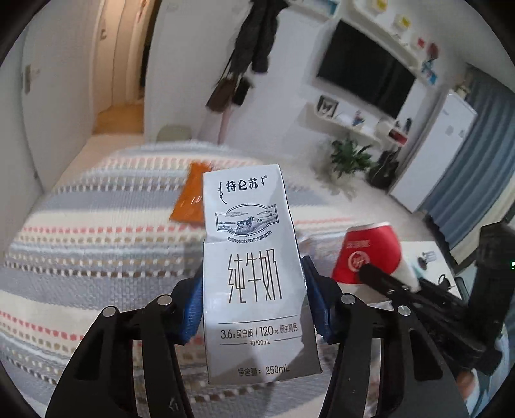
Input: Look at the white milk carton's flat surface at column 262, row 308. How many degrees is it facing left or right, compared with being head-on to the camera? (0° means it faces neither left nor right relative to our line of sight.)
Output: Left by 1 degree.
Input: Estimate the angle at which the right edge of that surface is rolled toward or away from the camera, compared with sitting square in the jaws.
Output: Toward the camera by 3 degrees.
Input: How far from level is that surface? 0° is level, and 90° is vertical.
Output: 21 degrees.
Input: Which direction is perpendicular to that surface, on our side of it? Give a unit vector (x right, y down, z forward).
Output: [-0.04, -0.55, -0.83]
